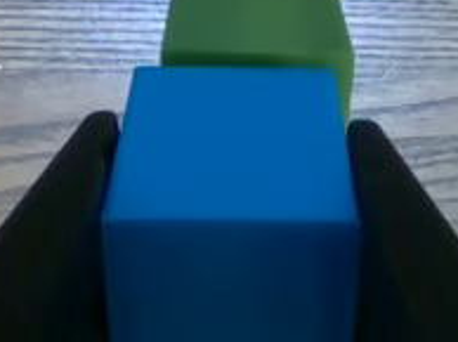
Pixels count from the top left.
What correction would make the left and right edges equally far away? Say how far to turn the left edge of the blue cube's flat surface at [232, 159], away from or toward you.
Turn it away from me by 2°
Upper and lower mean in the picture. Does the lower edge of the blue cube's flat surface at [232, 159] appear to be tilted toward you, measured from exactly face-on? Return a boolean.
True
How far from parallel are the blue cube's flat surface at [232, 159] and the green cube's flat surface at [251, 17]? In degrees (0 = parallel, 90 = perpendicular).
1°
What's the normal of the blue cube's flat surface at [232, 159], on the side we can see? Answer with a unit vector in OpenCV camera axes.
[0.02, -0.73, -0.68]
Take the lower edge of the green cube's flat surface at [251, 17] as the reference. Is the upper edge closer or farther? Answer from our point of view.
Farther
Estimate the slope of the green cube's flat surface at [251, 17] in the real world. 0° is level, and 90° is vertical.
85°
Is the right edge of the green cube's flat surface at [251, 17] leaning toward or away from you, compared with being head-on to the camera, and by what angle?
Away by 1°
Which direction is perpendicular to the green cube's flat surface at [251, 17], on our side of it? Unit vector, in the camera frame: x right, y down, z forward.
[0.00, -0.75, -0.67]
